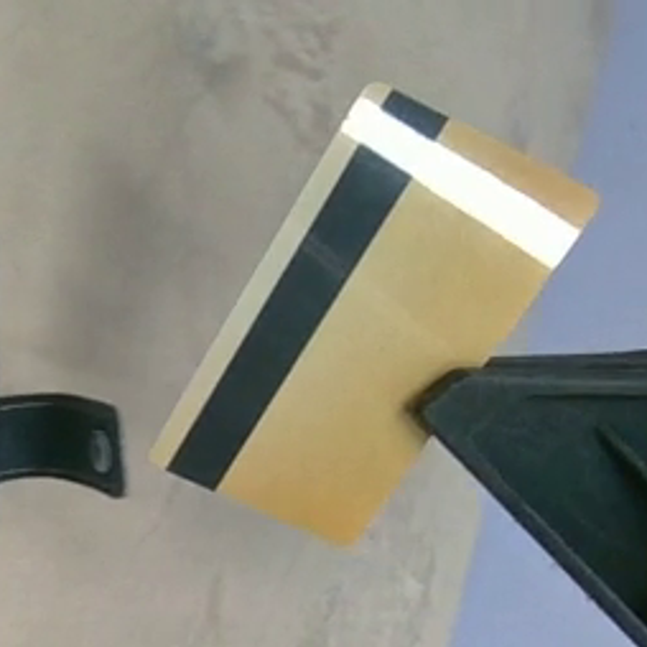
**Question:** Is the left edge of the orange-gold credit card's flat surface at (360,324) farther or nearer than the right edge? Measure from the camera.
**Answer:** Nearer

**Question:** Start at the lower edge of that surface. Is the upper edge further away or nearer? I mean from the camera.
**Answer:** Nearer

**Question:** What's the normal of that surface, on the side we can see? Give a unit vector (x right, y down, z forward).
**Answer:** [0.27, 0.25, -0.93]

